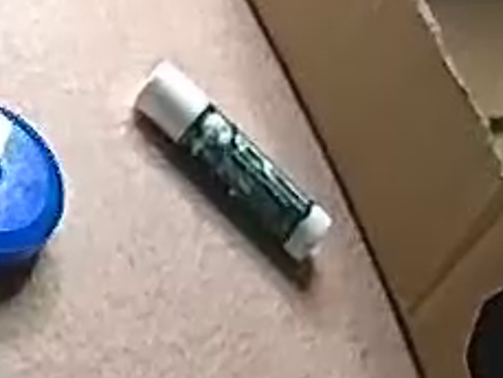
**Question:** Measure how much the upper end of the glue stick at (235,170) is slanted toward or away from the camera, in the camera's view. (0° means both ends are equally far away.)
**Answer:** Toward by 1 degree.

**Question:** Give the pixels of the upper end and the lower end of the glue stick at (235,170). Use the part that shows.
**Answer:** (144,79) and (323,264)

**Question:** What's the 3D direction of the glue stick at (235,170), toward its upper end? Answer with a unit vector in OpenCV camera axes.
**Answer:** [-0.72, -0.69, -0.03]

